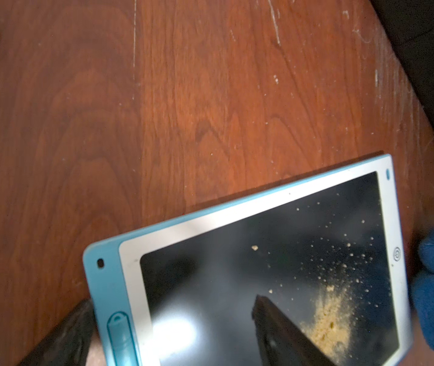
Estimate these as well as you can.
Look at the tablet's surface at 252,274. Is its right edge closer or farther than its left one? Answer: Farther
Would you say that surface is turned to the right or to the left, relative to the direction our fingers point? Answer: Right
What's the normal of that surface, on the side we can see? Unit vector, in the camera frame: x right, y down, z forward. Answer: (0.56, -0.04, -0.83)
